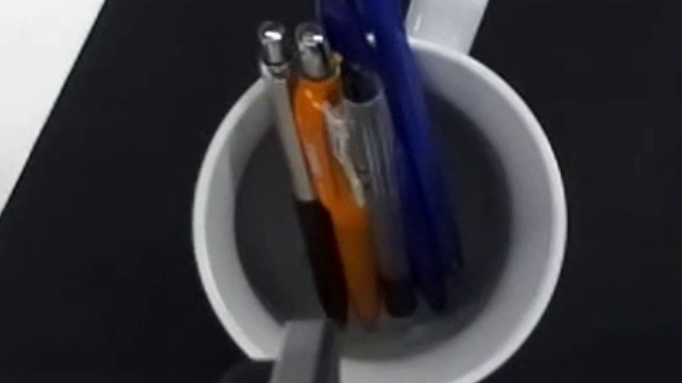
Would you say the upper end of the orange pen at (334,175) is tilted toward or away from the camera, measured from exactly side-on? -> toward
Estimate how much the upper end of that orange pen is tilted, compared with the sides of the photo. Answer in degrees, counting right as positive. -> -14
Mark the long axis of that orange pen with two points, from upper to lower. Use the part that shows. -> (296,25) and (372,323)
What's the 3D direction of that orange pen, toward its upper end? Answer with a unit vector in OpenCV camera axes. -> x=-0.17, y=-0.66, z=-0.73
